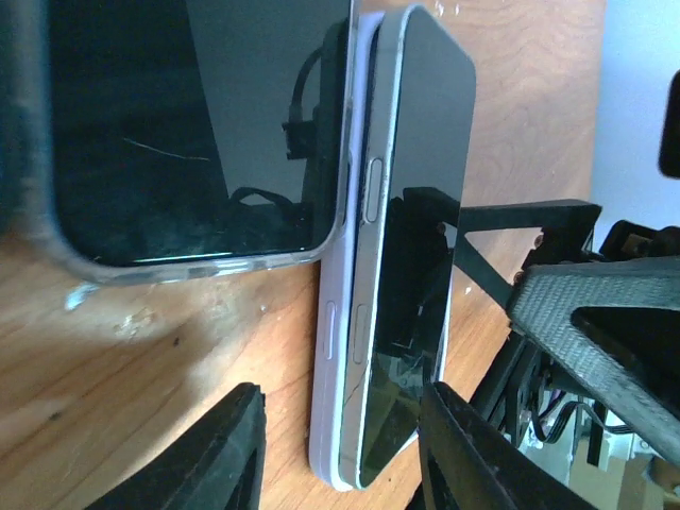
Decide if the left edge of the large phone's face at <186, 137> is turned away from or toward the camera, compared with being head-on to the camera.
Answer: Toward
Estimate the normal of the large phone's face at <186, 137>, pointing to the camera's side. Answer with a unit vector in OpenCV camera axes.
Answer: x=0.78, y=0.13, z=-0.62
